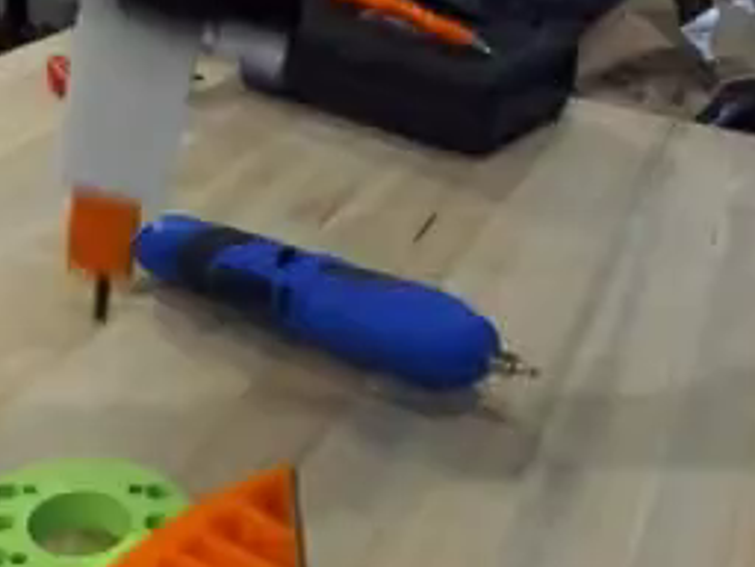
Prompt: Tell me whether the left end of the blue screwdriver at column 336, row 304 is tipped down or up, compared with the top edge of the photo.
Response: Up.

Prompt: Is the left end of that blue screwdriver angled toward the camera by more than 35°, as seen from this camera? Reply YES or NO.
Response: NO

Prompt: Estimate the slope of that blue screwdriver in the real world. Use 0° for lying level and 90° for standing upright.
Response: 1°.

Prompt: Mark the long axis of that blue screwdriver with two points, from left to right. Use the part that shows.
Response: column 137, row 235 and column 532, row 373

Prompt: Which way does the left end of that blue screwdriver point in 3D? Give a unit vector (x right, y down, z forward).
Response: x=-0.87, y=-0.29, z=0.40

